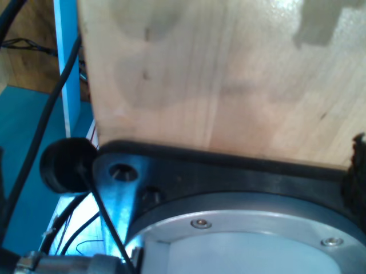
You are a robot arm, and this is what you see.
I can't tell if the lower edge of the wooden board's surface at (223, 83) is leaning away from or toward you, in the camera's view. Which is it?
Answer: away
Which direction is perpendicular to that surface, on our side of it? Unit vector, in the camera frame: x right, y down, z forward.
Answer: [-0.09, 0.72, -0.68]
